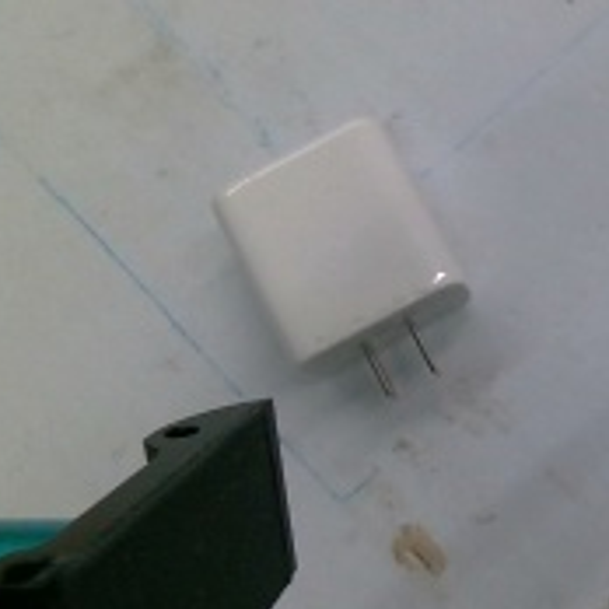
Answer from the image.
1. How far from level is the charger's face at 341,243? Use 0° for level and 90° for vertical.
1°
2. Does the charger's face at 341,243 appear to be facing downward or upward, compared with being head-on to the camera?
upward
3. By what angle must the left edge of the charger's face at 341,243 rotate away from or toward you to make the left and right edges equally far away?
turn it toward me by 18°
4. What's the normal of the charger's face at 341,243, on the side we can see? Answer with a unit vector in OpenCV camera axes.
(-0.33, -0.24, -0.91)
